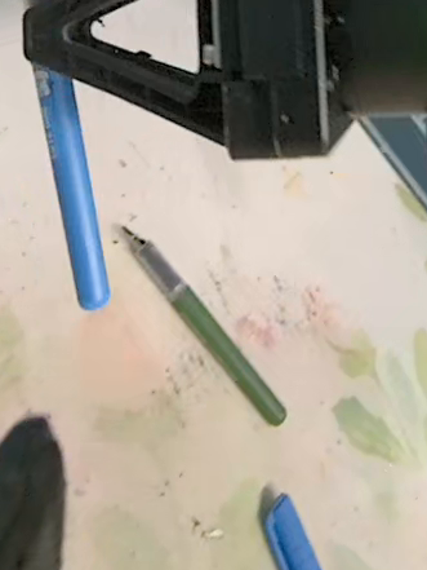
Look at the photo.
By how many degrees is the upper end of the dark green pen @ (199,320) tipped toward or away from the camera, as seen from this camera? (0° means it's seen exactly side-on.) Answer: 6° toward.
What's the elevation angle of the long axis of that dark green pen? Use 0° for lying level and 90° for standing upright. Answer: 1°.
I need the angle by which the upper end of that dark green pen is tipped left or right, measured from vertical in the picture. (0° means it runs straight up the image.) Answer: 39° left.
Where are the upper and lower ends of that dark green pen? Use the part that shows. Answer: (121,223) and (282,422)
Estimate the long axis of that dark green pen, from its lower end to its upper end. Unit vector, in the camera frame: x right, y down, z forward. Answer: [-0.68, -0.73, -0.09]
